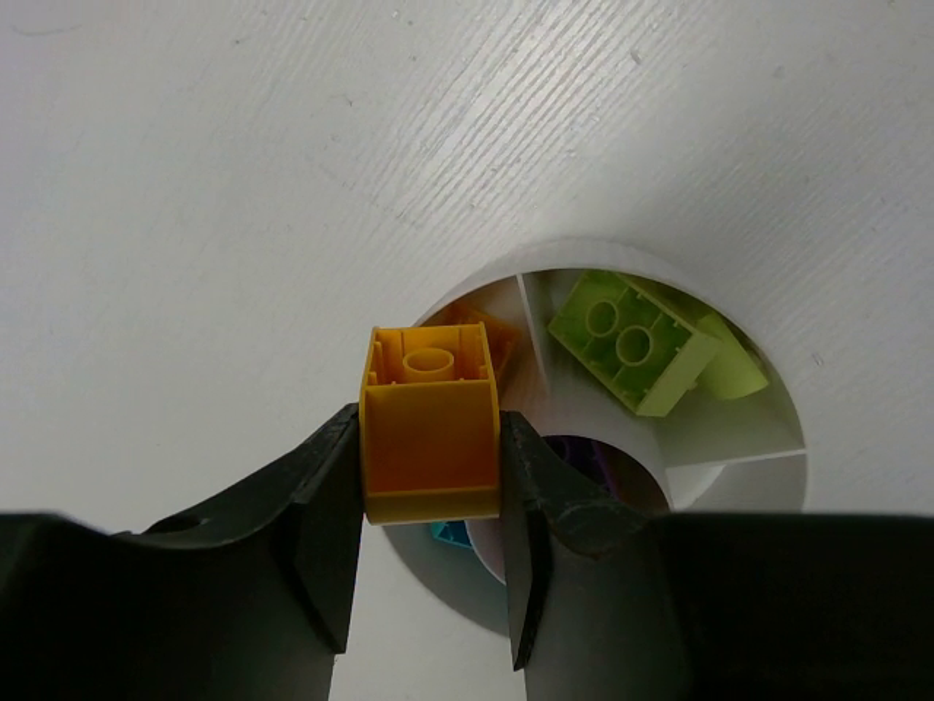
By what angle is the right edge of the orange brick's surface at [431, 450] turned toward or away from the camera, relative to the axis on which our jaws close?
1° away

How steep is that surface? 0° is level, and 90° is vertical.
26°

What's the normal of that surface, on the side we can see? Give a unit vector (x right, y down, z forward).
(0.03, -0.09, -1.00)

